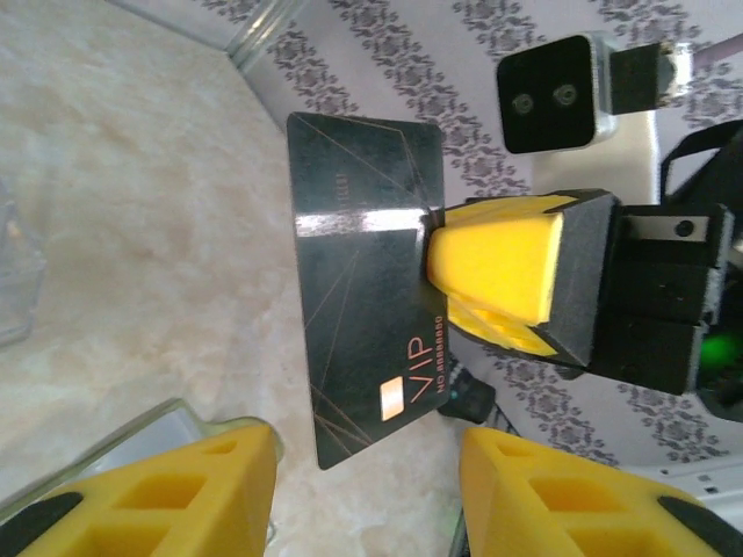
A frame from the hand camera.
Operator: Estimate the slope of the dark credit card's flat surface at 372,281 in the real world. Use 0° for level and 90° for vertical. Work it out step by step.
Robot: Normal (right, down, forward): (0.69, 0.07, -0.72)
Up: (0.74, -0.56, -0.38)
Result: 42°.
